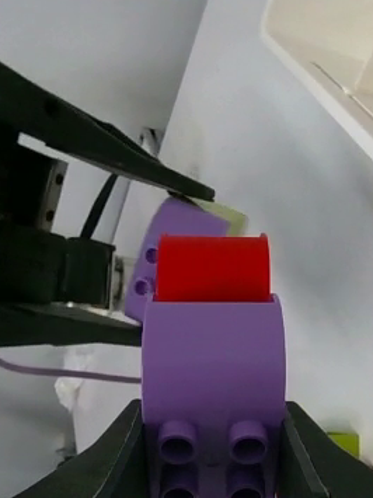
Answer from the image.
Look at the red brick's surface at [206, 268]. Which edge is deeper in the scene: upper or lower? Upper.
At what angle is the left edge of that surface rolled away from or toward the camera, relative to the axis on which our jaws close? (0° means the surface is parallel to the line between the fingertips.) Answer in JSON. {"direction": "toward", "degrees": 2}
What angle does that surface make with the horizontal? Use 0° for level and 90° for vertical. 67 degrees.
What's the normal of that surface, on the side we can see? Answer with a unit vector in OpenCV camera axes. (-0.02, -0.64, -0.77)
